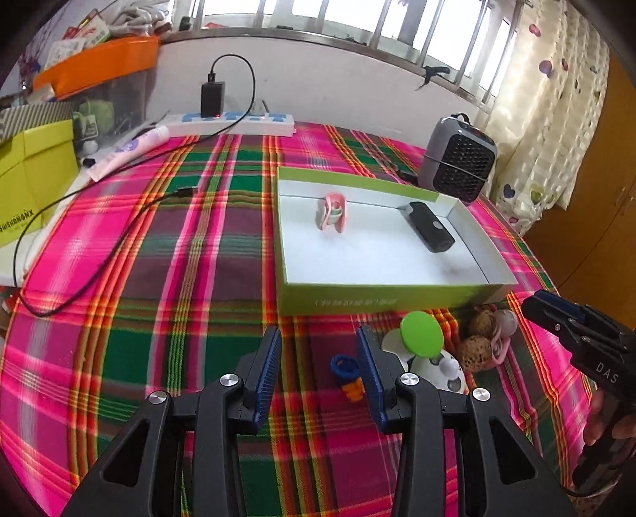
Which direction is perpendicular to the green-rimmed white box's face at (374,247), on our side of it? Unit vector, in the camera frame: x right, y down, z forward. [0.21, -0.66, -0.72]
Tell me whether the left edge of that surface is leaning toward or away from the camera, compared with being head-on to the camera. Toward
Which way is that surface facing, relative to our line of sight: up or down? Up
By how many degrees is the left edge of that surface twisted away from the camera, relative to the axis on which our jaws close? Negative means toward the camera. -11
